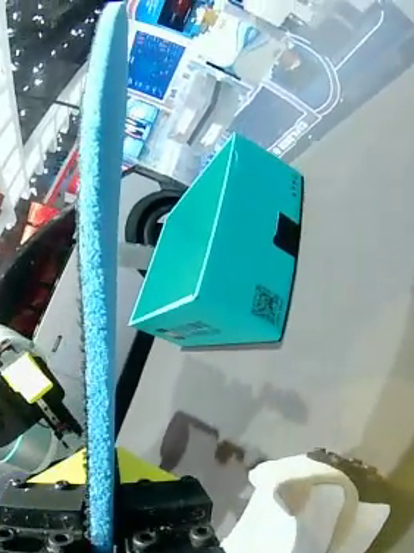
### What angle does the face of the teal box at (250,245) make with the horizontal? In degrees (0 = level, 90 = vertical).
89 deg

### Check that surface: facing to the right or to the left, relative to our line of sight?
right

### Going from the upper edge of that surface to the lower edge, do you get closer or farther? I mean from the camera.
closer

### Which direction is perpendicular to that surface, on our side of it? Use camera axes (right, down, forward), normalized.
x=0.46, y=-0.24, z=-0.86

